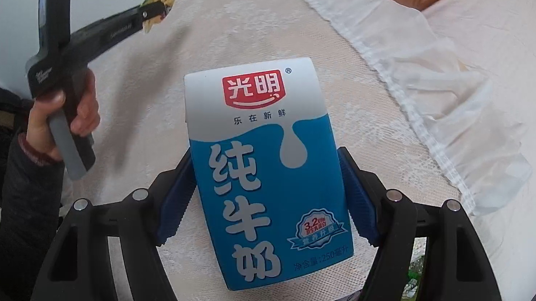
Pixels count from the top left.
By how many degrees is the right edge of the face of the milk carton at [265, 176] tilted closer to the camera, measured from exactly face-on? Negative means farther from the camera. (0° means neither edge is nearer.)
-6
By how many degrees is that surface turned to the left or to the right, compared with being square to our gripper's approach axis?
8 degrees right
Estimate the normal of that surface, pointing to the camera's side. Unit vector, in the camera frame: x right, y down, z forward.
[0.12, -0.09, -0.99]
